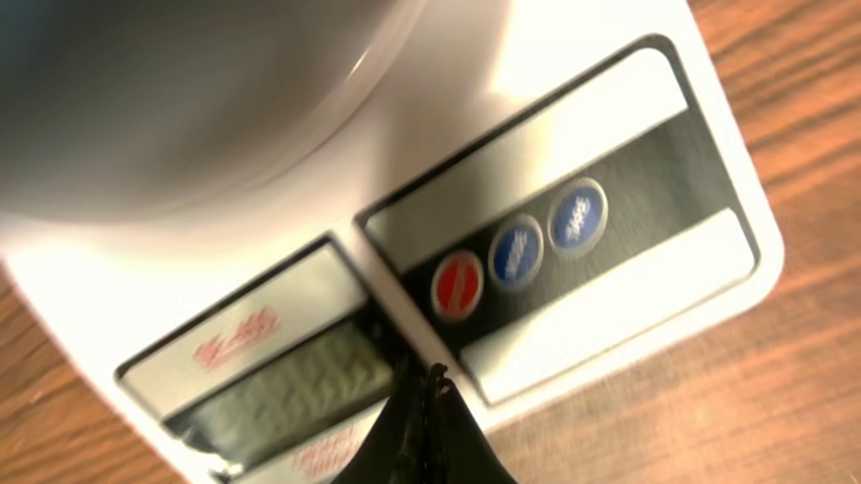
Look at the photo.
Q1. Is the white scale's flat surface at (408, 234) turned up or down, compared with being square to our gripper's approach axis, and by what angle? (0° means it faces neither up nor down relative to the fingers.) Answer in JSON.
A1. {"direction": "up", "degrees": 8}

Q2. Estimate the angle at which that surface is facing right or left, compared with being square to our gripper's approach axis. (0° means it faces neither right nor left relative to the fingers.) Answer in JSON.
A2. {"direction": "left", "degrees": 2}

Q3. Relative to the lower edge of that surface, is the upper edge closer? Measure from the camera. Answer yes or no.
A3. Yes

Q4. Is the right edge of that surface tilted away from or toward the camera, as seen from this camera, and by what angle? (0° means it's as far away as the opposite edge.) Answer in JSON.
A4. {"direction": "toward", "degrees": 5}

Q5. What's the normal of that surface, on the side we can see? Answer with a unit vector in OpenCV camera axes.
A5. (-0.04, 0.31, -0.95)

